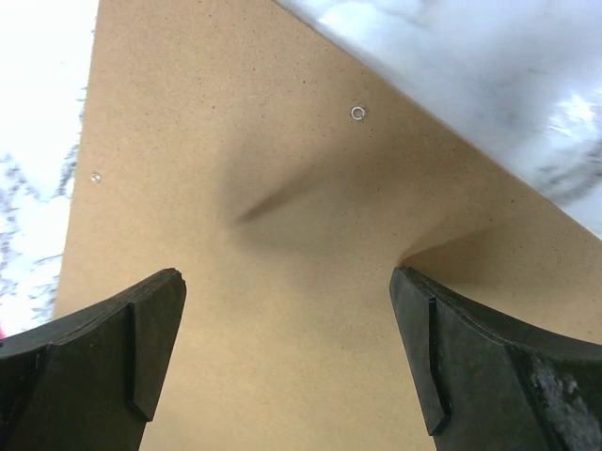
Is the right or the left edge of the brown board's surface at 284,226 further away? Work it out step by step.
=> Normal (right, down, forward): [-0.35, 0.46, -0.81]
Result: the left edge
